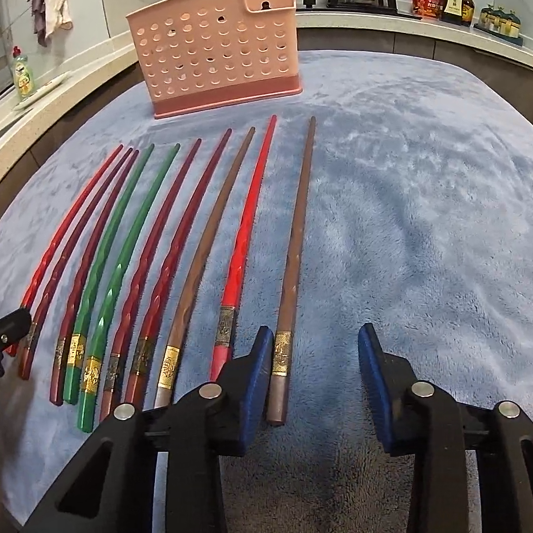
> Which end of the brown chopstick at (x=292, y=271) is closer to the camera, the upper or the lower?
the lower end
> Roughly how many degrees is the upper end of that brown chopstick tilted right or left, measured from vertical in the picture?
7 degrees right
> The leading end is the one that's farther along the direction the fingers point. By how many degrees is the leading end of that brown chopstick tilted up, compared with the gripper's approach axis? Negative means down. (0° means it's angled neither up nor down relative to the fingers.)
38
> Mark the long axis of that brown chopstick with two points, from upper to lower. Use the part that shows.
(x=313, y=116) and (x=275, y=426)
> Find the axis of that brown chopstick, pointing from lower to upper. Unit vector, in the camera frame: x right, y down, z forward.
(0.15, -0.80, 0.58)
